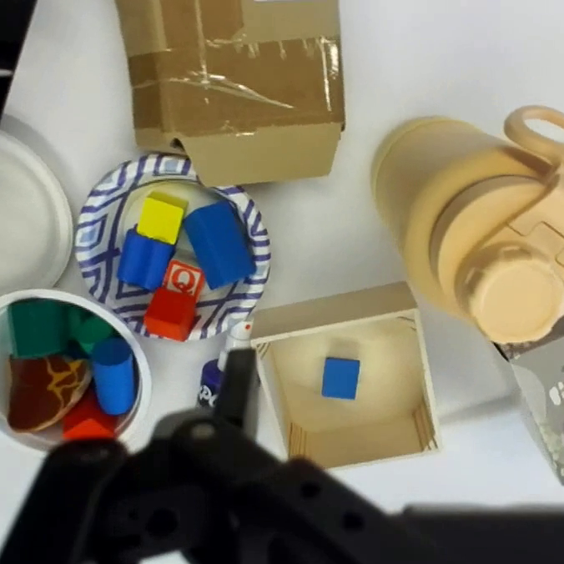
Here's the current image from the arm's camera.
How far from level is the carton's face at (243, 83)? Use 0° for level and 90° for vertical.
7 deg
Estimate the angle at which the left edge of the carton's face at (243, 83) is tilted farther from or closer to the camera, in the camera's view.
1 deg closer
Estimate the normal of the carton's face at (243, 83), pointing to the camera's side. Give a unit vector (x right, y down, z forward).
[0.08, 0.30, -0.95]
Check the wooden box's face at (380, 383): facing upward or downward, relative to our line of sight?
down
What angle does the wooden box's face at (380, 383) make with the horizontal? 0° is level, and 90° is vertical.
3 deg
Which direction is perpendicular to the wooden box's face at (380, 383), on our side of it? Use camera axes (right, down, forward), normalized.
[-0.08, 0.30, -0.95]
